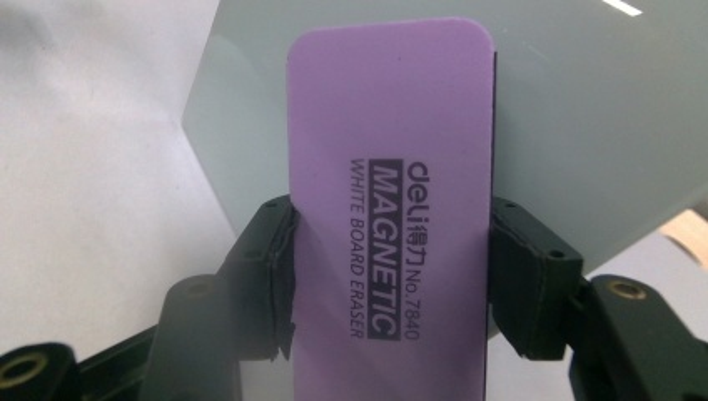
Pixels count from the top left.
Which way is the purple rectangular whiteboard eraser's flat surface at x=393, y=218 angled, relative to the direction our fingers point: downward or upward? up
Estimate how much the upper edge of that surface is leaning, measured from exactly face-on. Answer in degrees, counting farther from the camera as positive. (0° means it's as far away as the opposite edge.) -5
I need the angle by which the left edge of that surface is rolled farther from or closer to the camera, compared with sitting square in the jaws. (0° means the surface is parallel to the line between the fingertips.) 13° farther
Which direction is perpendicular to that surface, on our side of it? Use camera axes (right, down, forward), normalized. (-0.22, 0.03, -0.98)
